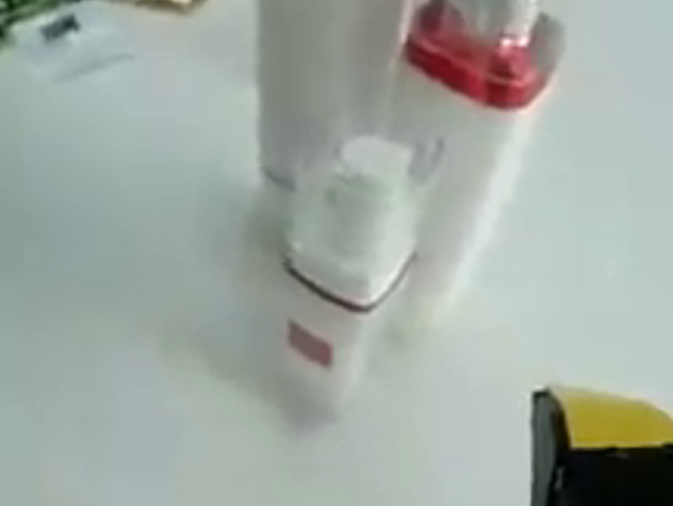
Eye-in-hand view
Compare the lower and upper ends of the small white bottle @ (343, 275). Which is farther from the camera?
Lower

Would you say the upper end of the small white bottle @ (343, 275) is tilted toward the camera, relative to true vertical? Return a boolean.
False

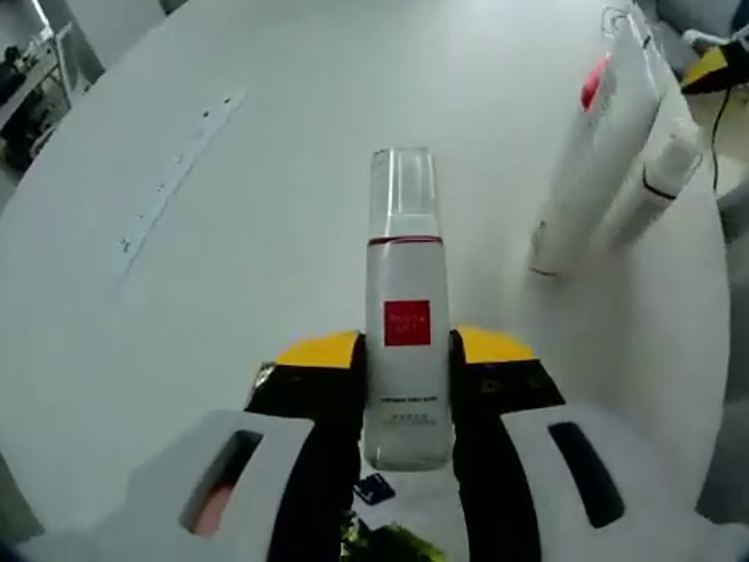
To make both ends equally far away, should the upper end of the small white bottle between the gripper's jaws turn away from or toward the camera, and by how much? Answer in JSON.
{"turn": "toward", "degrees": 13}

